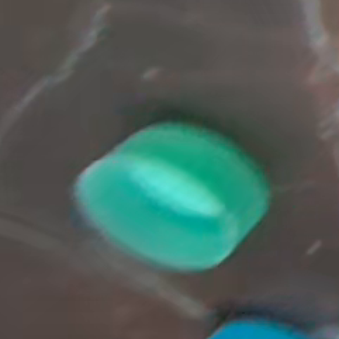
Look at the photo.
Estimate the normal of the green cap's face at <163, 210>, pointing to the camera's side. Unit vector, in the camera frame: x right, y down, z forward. [-0.64, 0.61, -0.47]
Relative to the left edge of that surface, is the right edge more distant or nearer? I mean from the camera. Nearer
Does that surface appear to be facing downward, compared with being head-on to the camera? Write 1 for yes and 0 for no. 1
